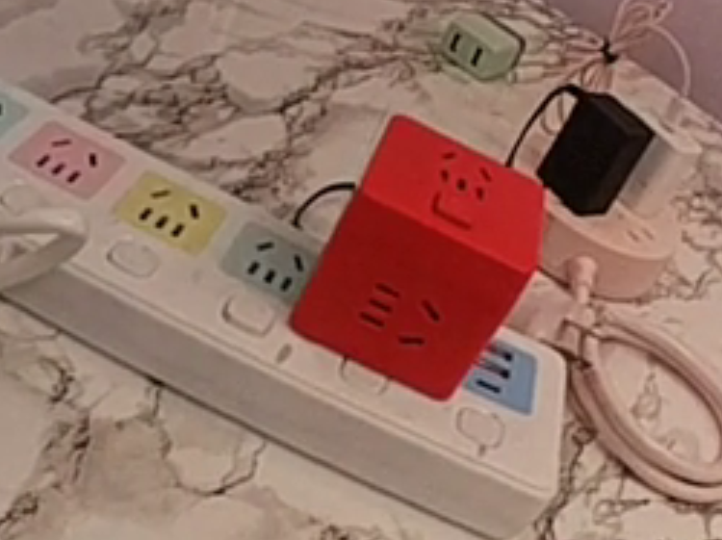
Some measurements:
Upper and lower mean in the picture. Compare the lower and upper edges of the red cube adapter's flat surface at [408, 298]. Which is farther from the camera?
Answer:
lower
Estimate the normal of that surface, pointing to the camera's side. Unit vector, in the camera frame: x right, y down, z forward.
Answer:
x=-0.22, y=0.53, z=-0.82
